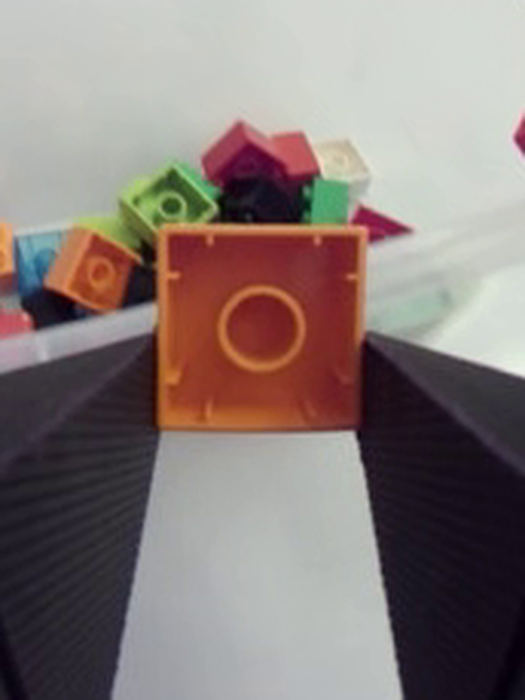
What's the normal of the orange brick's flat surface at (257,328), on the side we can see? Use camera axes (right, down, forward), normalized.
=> x=0.03, y=0.17, z=-0.99
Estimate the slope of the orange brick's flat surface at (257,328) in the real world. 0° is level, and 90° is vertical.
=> 33°
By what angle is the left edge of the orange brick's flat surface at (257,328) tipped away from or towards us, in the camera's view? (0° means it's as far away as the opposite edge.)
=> Towards us by 2°
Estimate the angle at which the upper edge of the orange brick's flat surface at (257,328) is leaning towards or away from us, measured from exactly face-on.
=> Towards us by 8°
